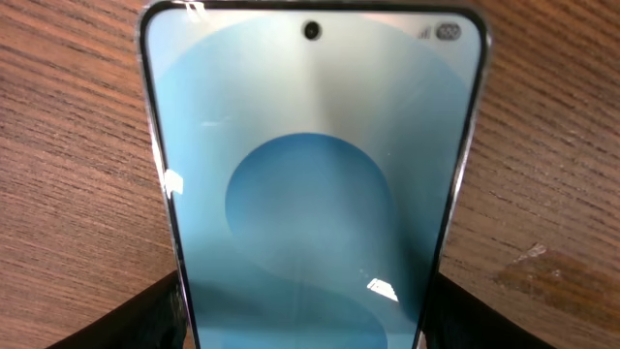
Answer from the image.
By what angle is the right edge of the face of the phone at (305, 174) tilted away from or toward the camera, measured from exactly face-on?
0°
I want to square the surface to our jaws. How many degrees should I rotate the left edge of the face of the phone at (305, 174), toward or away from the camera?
turn it 1° away from the camera
